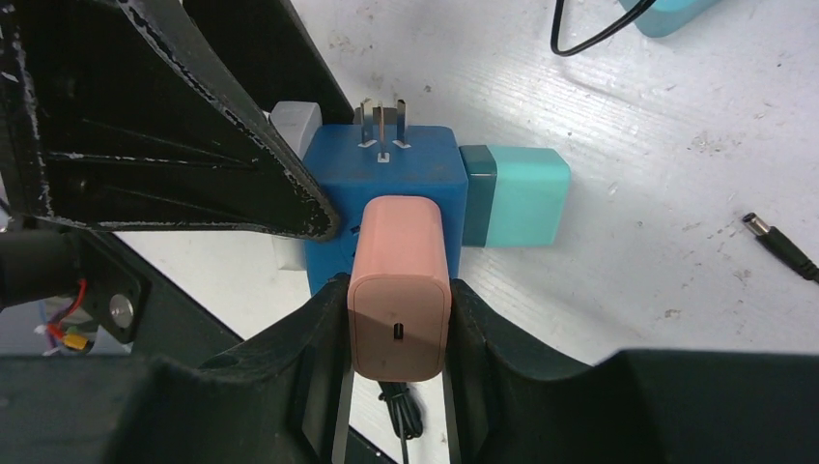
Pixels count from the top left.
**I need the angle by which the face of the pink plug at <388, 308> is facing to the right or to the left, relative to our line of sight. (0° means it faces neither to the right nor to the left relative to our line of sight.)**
Left by 2°.

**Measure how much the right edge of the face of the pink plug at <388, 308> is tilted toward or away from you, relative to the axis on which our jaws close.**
0°.

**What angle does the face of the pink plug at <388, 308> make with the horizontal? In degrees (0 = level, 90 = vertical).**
28°.

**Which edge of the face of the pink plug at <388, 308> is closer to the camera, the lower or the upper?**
Upper.

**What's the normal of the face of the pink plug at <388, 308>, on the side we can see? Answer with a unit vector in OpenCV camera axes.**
x=0.01, y=0.40, z=-0.92

